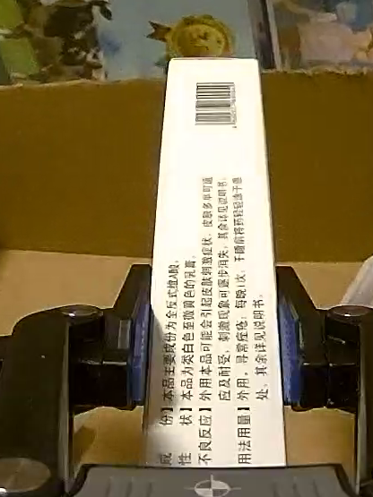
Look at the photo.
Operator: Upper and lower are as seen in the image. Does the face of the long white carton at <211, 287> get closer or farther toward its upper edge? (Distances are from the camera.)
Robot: farther
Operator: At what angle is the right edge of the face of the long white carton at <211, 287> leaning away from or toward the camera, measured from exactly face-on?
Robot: 2 deg toward the camera
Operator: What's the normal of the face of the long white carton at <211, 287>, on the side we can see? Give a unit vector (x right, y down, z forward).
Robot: (-0.05, -0.59, -0.81)
